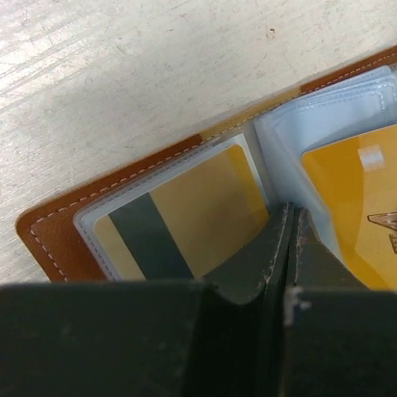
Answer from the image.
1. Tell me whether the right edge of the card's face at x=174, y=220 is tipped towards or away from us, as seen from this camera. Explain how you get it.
Normal (right, down, forward): x=0.28, y=0.17, z=-0.95
Result: Away
